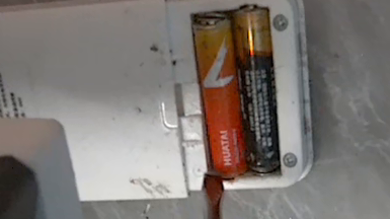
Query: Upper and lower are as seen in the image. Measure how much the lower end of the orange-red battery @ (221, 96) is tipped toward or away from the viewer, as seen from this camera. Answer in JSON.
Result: {"direction": "away", "degrees": 9}
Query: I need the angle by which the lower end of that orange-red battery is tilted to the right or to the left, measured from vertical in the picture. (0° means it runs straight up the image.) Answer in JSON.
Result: {"direction": "right", "degrees": 7}
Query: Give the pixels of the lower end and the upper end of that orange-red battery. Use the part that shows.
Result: (231, 178) and (210, 12)
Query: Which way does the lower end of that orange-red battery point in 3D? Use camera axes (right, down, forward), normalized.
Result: [0.14, 0.98, 0.16]
